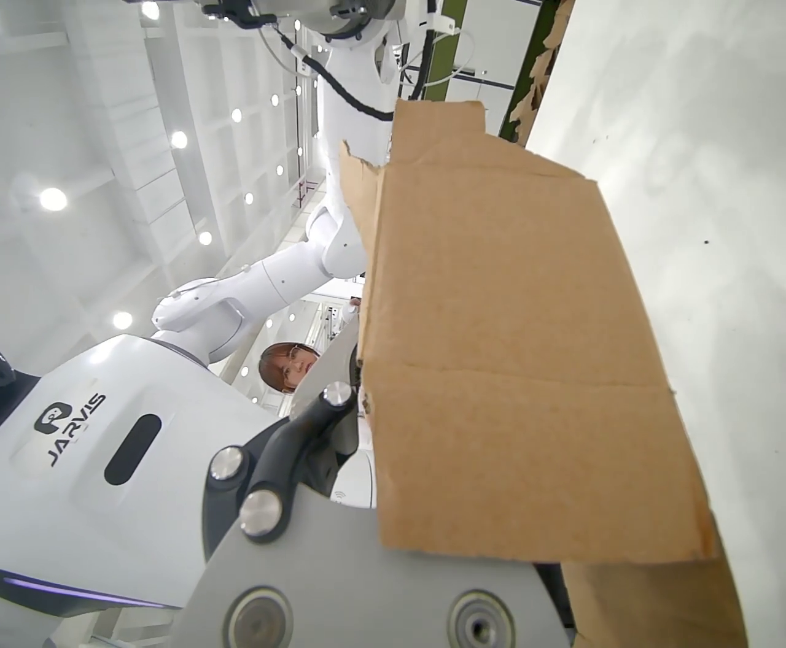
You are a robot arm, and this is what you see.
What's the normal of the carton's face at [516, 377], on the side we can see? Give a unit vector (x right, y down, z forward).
[0.00, -0.45, -0.89]

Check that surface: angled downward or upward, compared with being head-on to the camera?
up

